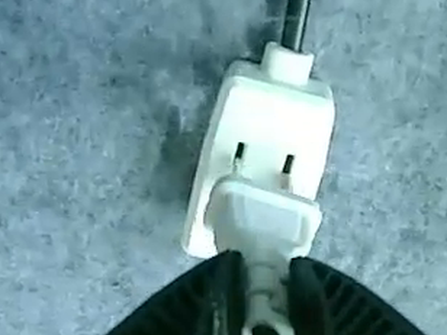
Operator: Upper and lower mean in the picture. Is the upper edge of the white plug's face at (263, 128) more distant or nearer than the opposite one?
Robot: Nearer
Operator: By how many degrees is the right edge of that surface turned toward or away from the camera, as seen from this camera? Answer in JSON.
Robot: {"direction": "none", "degrees": 0}
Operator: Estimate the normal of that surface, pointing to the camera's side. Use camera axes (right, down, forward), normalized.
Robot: (-0.06, 0.31, -0.95)
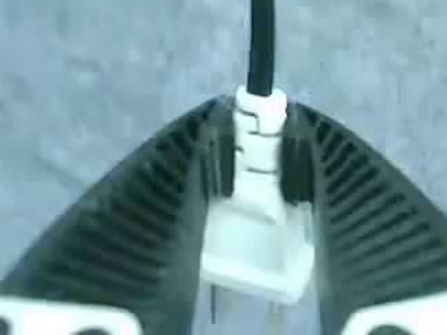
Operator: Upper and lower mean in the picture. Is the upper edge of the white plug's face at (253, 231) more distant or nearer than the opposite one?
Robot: Nearer
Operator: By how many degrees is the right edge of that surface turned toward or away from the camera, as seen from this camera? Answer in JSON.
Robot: {"direction": "toward", "degrees": 6}
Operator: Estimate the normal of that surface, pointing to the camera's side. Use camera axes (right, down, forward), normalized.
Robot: (-0.14, 0.38, -0.91)
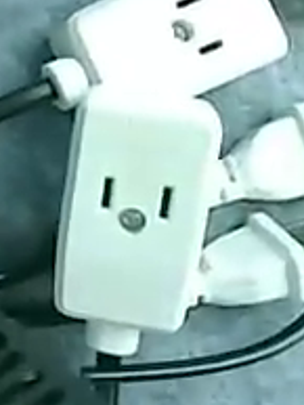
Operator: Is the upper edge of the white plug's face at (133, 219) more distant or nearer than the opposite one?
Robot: Nearer
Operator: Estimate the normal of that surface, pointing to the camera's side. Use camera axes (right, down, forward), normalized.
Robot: (0.00, 0.23, -0.97)
